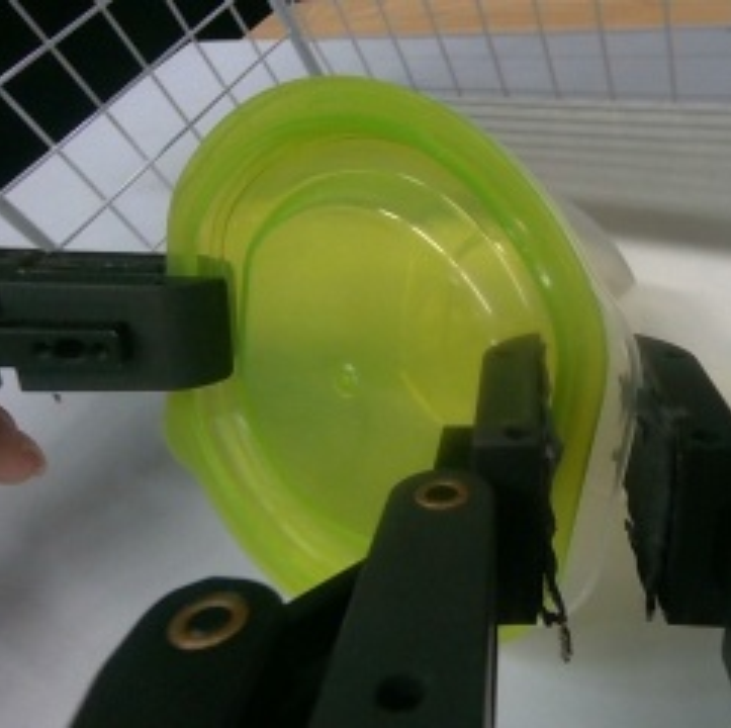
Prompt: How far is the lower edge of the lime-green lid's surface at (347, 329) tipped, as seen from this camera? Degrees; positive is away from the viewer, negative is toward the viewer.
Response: 7

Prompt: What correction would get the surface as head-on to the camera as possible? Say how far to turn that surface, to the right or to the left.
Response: turn it to the right by 30°

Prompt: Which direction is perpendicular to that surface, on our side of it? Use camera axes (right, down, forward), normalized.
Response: x=-0.48, y=0.15, z=-0.86

